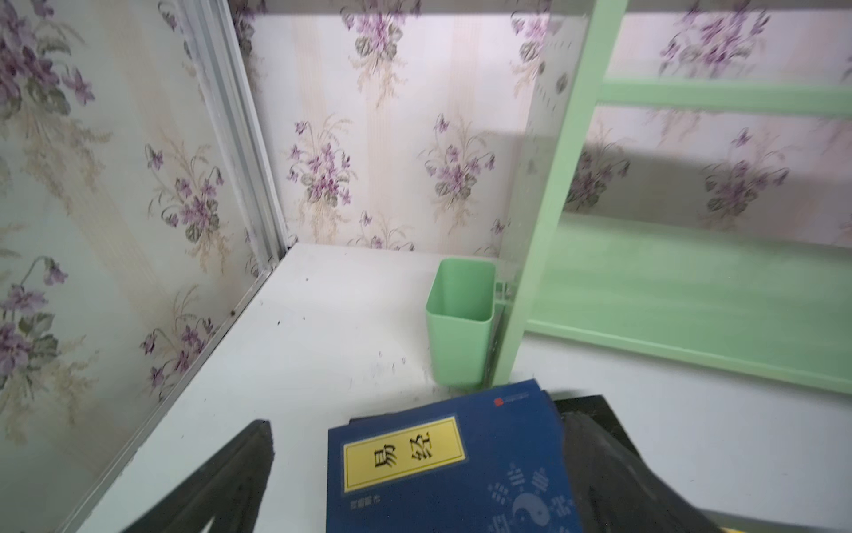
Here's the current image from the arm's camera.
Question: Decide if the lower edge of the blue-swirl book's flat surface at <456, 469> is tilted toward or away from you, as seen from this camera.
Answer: Toward

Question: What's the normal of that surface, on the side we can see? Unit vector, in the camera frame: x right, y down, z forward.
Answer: x=-0.07, y=-0.77, z=-0.64

